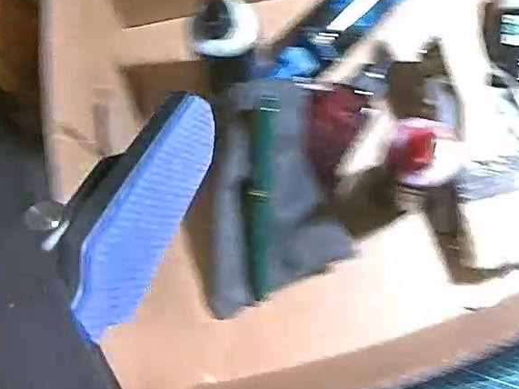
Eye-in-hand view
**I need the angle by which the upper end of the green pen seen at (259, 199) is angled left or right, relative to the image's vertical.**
Right by 1°

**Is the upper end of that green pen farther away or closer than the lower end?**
Closer

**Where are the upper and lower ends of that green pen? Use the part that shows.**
(263, 96) and (258, 300)

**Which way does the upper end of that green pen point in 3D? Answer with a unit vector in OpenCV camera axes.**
(0.05, -0.96, -0.29)

